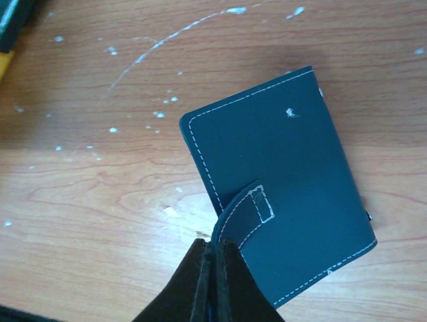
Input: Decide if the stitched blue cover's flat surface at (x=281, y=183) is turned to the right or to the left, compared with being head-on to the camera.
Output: To the right.
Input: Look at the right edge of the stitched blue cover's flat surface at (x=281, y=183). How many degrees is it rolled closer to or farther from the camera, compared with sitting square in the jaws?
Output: 18 deg farther from the camera.
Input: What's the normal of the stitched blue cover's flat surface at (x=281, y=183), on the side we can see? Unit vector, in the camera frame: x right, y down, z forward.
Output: [0.30, -0.01, -0.96]
